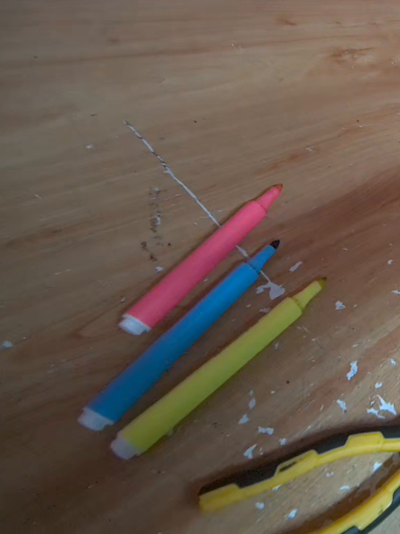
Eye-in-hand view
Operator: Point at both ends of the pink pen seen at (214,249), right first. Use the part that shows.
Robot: (282,185) and (127,332)
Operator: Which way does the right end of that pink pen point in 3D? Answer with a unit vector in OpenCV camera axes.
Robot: x=0.63, y=-0.74, z=0.24
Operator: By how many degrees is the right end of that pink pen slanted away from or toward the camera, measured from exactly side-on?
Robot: away from the camera by 17 degrees
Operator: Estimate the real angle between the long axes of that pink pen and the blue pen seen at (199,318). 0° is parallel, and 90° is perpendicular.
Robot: 4 degrees
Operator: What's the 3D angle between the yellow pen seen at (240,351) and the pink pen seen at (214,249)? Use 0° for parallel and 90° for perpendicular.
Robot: 15 degrees
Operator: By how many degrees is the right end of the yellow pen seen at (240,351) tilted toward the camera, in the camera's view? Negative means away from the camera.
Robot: -5
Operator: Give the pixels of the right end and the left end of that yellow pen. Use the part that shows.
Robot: (325,280) and (117,455)
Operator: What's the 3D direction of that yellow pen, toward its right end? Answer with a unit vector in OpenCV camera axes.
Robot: x=0.80, y=-0.59, z=0.12
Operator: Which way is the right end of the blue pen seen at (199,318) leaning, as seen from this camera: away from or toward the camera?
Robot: away from the camera
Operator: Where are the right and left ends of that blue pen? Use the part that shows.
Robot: (279,241) and (87,427)
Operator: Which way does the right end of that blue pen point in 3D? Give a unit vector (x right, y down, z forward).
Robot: x=0.68, y=-0.70, z=0.21
